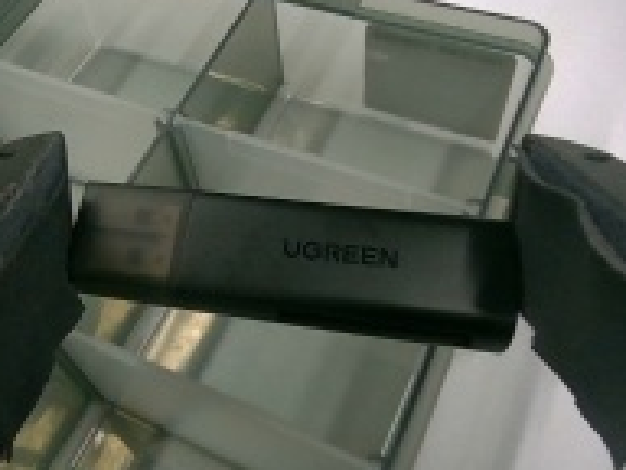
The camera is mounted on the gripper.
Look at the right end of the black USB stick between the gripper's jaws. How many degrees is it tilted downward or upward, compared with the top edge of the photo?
7 degrees down
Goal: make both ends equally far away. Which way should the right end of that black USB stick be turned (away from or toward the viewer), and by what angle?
turn it 6 degrees away from the viewer
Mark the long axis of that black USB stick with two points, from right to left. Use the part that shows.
<519, 291> and <73, 233>
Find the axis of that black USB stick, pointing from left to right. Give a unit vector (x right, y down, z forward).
(0.99, 0.12, -0.07)
